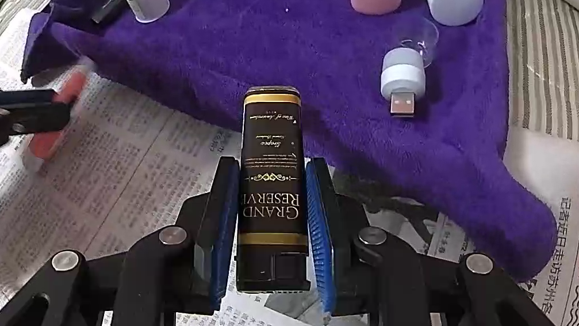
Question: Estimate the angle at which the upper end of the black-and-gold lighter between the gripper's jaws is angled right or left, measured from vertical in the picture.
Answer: 0 degrees

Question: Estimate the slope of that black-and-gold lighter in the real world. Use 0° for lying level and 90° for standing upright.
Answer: 3 degrees

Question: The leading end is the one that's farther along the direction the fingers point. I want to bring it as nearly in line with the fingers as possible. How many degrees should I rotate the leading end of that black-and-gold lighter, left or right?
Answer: 0 degrees

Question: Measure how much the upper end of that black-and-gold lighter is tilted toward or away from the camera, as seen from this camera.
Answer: 24 degrees away from the camera

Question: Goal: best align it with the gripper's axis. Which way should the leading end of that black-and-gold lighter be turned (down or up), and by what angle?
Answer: turn it 36 degrees down

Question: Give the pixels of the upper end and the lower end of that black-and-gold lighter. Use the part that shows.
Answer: <271, 86> and <270, 292>

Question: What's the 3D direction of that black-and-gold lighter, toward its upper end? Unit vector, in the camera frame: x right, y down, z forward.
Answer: x=-0.02, y=-0.90, z=0.44

